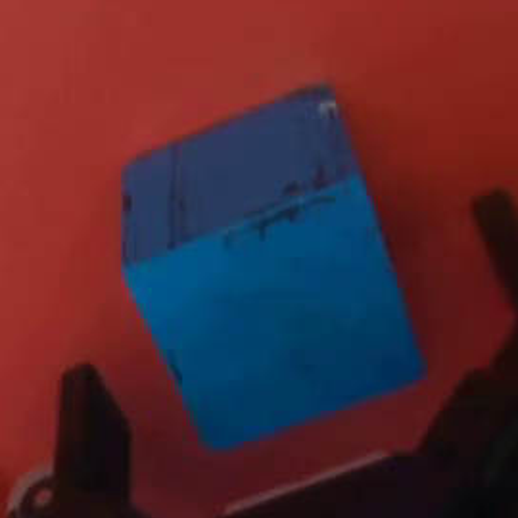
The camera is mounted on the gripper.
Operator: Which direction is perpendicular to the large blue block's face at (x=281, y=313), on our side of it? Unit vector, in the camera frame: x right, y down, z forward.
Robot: (0.06, 0.46, -0.89)
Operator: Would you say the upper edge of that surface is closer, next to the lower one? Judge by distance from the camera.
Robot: Yes.
